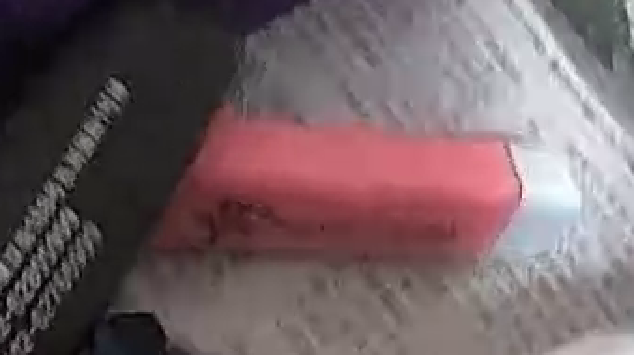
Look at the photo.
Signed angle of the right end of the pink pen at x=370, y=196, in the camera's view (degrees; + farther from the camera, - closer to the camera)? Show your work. Ends: right x=580, y=207; left x=158, y=182
Axis, left to right (right, down, forward): x=0.91, y=0.07, z=0.40
Result: 28
